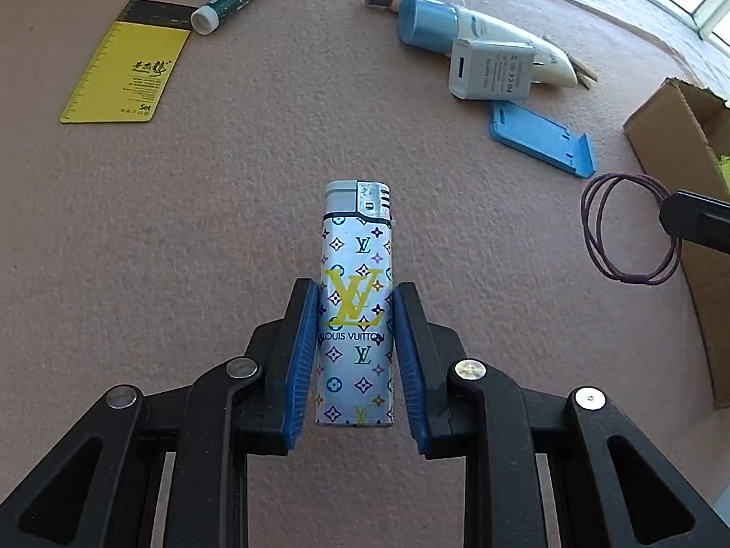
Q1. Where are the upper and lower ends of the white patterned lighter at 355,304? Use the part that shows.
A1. 357,180 and 353,427

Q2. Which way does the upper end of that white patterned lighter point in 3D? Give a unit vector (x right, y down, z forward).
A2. x=0.01, y=-0.95, z=0.32

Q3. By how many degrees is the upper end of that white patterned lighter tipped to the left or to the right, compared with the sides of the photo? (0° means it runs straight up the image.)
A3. Right by 1°

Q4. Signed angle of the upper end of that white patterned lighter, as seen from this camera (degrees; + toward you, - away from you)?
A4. -16

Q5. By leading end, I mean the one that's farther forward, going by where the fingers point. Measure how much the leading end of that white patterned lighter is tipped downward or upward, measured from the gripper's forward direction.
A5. Up by 44°

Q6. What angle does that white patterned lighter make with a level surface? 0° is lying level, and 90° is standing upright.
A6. 0°

